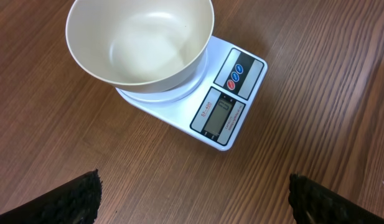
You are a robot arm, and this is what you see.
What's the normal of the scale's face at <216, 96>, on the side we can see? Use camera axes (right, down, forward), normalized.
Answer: x=0.03, y=-0.26, z=-0.97
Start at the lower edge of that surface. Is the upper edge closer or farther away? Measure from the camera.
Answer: Farther away.
